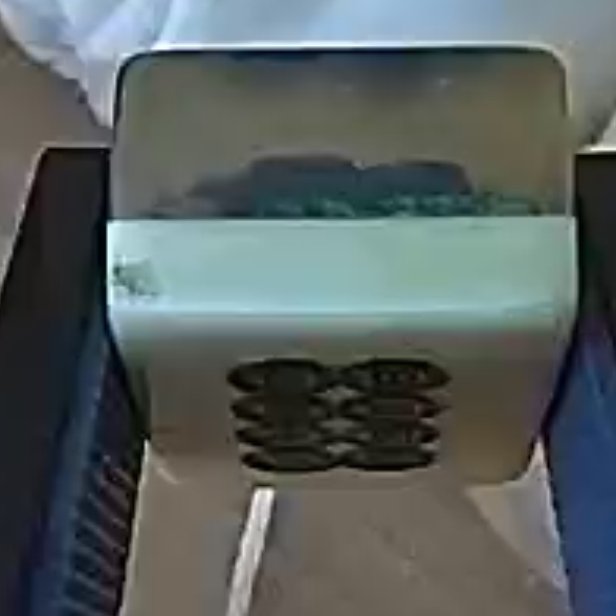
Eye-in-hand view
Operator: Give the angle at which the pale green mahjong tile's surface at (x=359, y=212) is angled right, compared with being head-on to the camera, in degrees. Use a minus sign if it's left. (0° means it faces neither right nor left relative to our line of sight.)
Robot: 0
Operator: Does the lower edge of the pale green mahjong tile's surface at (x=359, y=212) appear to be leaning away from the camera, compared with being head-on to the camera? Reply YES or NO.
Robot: NO
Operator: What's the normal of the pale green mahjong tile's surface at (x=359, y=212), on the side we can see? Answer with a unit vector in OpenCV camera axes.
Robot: (-0.02, -0.45, -0.89)
